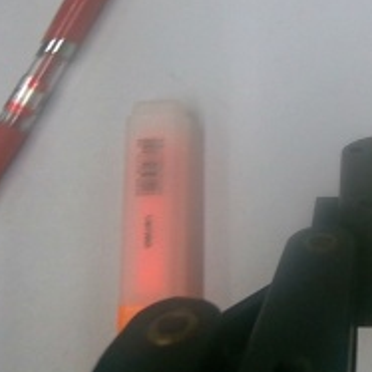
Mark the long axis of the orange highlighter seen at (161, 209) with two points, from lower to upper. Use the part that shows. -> (160, 324) and (162, 99)
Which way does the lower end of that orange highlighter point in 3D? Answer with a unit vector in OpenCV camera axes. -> (0.01, 0.99, -0.12)
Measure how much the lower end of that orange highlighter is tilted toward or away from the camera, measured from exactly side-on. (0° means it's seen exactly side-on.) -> 4° toward the camera.
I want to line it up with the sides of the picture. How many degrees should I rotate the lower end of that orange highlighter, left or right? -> Turn it 1° right.
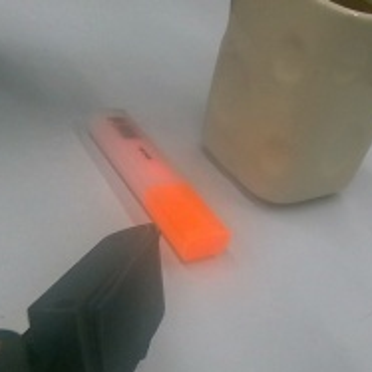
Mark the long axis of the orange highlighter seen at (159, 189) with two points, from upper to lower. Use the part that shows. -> (99, 114) and (213, 258)
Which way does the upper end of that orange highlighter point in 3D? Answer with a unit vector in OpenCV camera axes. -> (-0.47, -0.57, 0.67)
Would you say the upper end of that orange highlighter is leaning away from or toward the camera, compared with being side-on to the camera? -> Away from the camera.
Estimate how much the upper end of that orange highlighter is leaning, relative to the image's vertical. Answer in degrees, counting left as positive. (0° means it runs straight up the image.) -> 38
